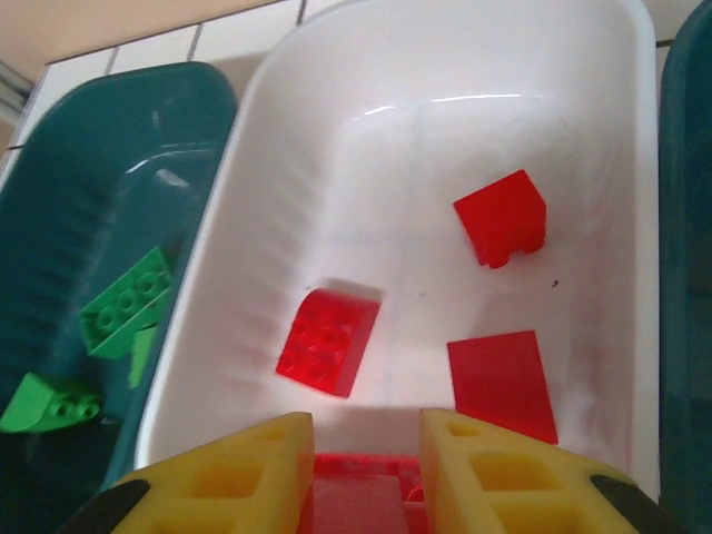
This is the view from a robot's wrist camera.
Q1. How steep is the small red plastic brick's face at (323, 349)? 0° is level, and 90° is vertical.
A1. 7 degrees

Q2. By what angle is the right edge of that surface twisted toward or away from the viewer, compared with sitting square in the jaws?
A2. toward by 13 degrees

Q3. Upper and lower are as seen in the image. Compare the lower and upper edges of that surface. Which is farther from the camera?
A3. upper

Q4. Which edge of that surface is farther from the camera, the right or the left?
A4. left

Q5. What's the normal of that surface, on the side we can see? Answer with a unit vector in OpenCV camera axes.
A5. x=-0.25, y=-0.38, z=-0.89

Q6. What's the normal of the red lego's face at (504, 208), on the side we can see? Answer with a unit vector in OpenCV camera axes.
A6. x=-0.39, y=-0.31, z=-0.87

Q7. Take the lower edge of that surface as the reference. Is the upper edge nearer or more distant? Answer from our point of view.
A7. more distant

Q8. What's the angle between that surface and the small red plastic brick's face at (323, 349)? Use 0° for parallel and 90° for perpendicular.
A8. 9 degrees

